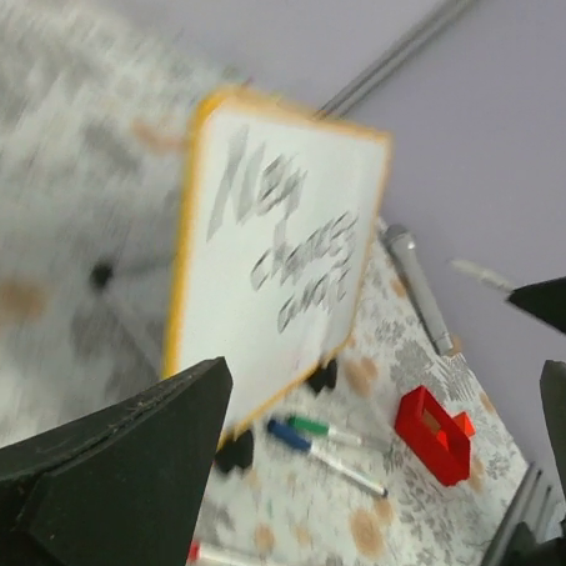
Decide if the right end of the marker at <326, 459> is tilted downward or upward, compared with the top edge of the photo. downward
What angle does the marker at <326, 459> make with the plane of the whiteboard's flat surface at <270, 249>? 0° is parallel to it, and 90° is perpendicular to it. 38°
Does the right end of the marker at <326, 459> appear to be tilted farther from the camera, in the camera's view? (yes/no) yes
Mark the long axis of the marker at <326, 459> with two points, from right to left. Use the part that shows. <386, 496> and <267, 423>
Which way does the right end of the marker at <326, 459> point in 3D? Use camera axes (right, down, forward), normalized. [0.71, 0.59, 0.38]
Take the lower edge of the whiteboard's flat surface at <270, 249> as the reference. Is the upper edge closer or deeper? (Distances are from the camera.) closer
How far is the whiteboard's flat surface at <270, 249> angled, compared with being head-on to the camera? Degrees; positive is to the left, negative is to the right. -63
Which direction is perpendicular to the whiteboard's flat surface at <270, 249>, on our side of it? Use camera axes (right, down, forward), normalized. [0.87, 0.26, -0.41]
